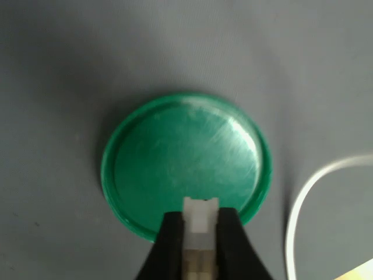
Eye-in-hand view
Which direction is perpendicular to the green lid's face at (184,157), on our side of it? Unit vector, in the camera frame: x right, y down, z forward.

[0.05, 0.35, -0.93]

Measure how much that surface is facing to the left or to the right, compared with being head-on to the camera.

2 degrees right

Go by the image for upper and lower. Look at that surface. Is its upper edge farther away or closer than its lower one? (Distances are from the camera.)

Closer

